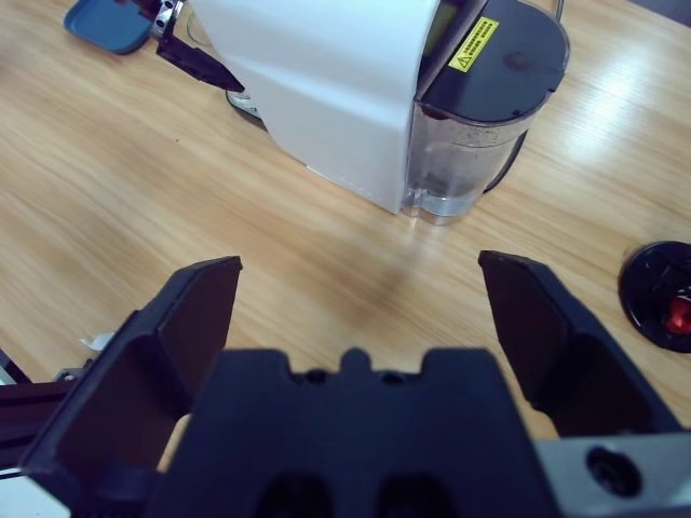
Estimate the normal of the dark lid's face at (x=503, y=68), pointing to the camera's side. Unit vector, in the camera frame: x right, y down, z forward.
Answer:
(-0.13, -0.28, -0.95)
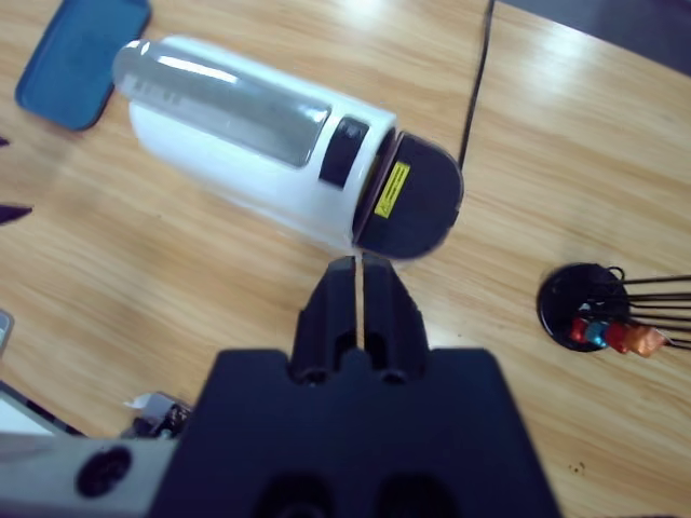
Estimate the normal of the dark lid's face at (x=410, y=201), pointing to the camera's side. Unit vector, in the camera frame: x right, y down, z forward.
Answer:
(-0.11, -0.11, -0.99)
